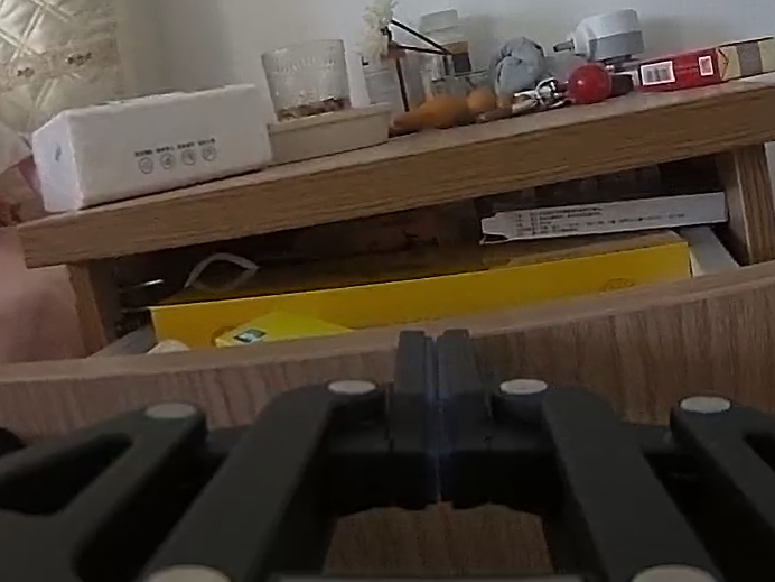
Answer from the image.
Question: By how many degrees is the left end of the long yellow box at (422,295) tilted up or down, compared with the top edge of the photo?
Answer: 6° down

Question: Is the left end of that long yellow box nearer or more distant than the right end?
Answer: More distant

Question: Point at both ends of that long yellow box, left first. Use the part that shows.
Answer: (152,319) and (692,260)

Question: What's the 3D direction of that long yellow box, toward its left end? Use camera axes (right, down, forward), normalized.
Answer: x=-0.98, y=0.11, z=0.17

